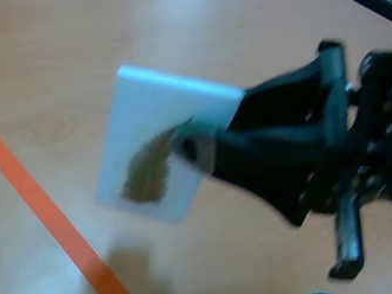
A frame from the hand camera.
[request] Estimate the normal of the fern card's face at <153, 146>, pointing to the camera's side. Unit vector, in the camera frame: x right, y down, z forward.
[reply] x=-0.01, y=0.55, z=-0.83
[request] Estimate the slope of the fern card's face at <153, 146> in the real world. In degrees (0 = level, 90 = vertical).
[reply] 85°
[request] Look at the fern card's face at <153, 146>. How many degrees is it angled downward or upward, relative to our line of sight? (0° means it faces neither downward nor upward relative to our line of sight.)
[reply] 34° down
